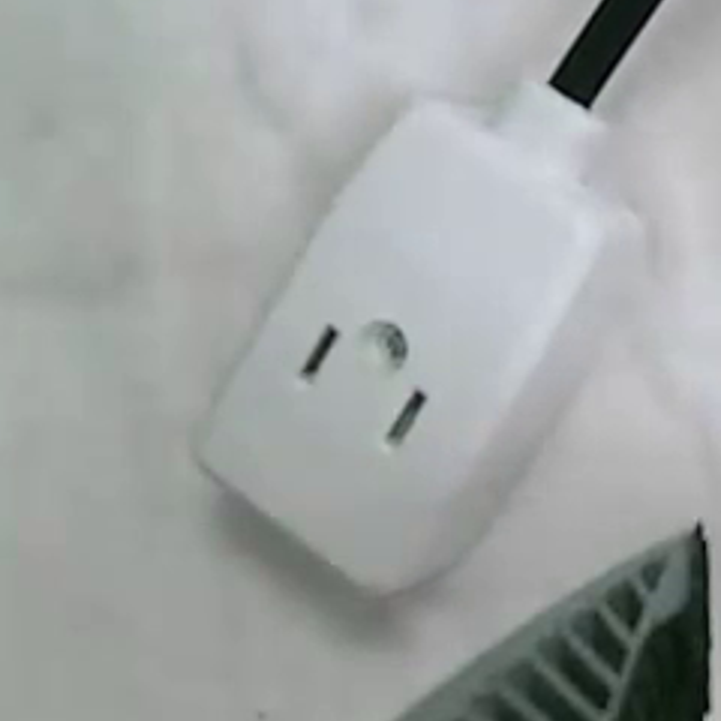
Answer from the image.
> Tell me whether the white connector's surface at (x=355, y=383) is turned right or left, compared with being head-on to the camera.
left
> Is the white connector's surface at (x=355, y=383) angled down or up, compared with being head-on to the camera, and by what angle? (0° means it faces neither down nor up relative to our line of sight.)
7 degrees down
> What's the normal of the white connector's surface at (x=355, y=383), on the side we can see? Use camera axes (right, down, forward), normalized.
[-0.46, 0.10, -0.88]
